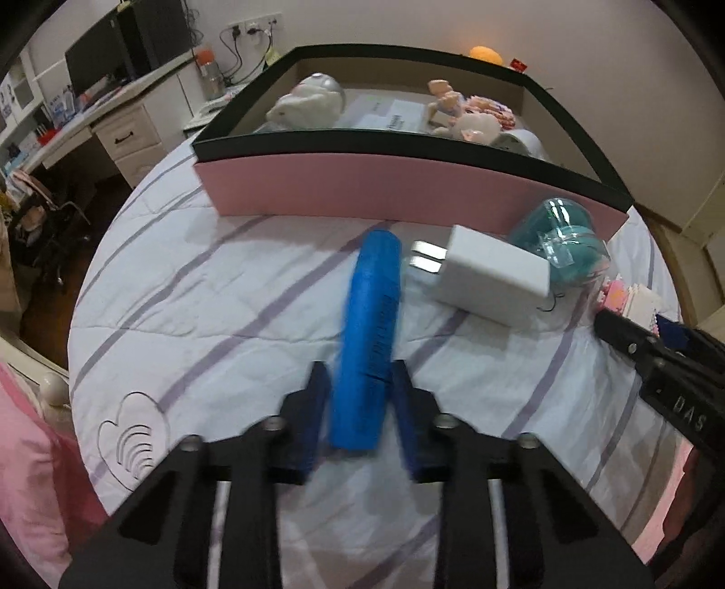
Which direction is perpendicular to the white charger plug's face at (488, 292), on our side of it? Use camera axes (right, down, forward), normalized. x=-0.37, y=0.75, z=-0.55
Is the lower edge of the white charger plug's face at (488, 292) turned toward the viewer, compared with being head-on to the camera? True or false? false
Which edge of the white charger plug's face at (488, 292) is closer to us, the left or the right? right
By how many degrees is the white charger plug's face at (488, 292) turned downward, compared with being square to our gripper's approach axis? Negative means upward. 40
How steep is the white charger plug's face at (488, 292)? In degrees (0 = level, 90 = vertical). 83 deg
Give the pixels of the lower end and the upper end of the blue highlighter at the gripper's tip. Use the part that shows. (350, 450) and (382, 230)
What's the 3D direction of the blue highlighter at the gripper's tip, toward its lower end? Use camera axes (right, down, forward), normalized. x=-0.14, y=0.92, z=-0.37
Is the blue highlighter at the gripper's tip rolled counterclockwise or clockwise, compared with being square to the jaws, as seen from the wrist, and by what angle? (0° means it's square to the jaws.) 11 deg CW
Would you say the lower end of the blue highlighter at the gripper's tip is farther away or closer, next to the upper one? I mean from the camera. closer
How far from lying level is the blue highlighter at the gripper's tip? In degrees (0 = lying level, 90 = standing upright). 6 deg
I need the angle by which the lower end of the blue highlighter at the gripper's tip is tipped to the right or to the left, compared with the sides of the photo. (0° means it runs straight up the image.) 8 deg left
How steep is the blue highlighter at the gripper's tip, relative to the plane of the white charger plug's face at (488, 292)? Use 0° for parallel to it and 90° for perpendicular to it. 71 deg
